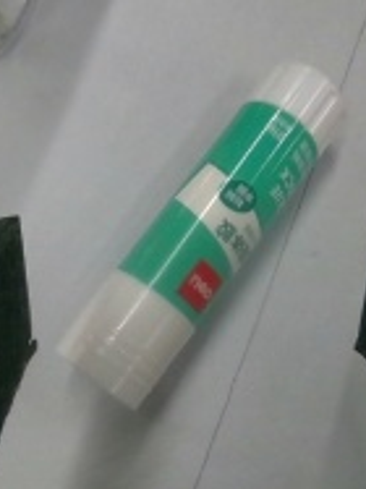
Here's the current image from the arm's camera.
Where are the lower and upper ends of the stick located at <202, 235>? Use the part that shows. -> <93, 383> and <321, 72>
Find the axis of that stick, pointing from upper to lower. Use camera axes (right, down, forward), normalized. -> [-0.58, 0.78, -0.25]
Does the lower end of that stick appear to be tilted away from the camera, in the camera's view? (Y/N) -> N
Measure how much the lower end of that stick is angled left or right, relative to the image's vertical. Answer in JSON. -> {"direction": "left", "degrees": 36}
